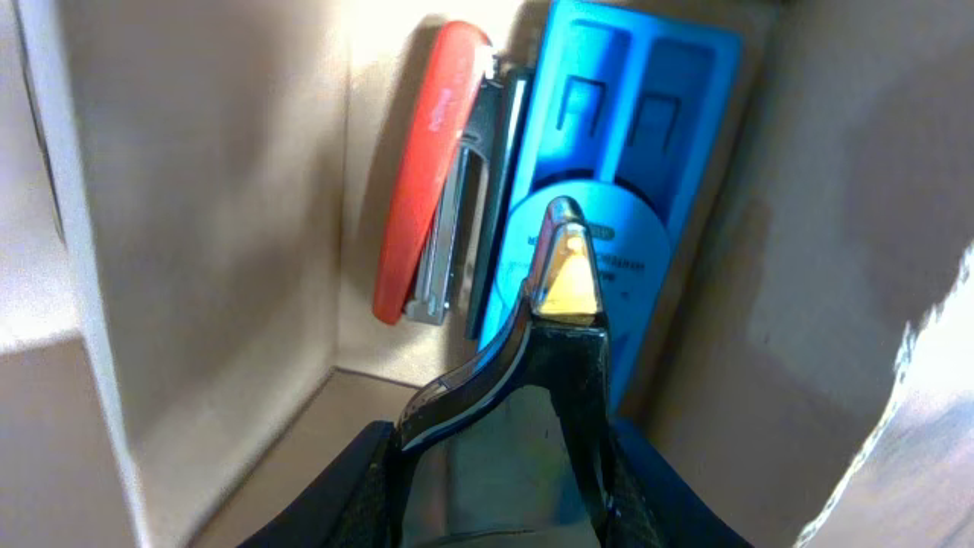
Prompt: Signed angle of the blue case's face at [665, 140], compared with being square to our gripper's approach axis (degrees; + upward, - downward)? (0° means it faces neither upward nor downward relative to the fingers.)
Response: 12

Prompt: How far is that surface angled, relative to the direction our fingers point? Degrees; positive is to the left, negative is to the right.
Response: 8

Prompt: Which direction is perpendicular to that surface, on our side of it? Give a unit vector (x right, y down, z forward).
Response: (-0.14, 0.23, -0.96)

